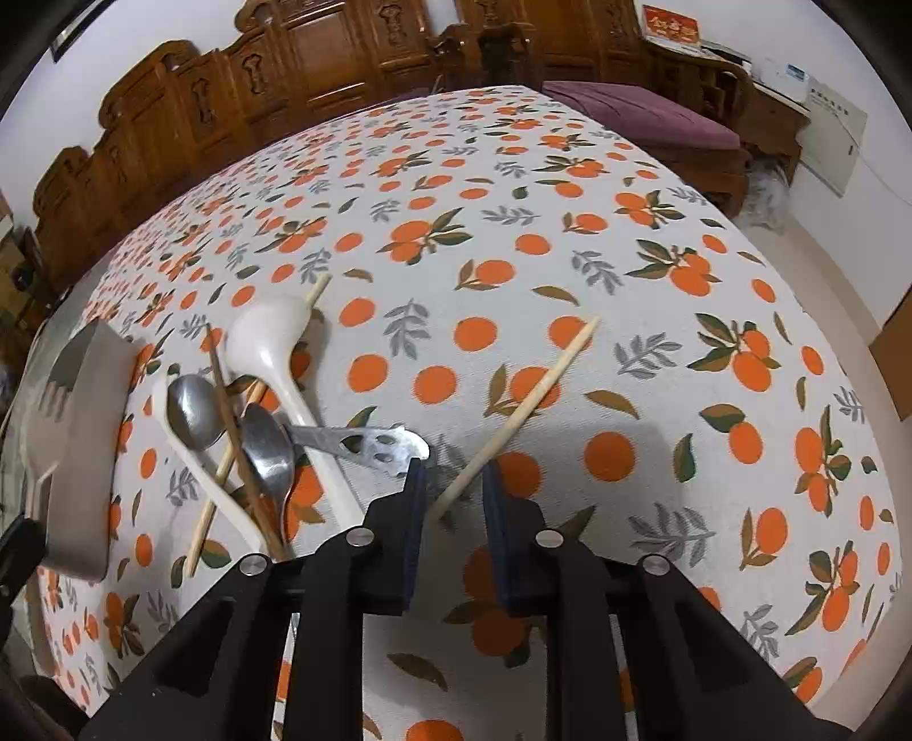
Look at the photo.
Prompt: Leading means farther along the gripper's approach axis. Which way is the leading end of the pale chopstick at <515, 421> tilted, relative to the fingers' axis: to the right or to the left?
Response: right

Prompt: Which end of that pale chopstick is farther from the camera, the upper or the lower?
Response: upper

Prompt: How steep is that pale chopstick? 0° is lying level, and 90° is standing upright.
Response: 0°

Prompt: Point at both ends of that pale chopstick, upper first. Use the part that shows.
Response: <598, 316> and <426, 521>

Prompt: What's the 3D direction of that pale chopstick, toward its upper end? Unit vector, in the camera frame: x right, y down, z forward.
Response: x=0.66, y=-0.68, z=0.32

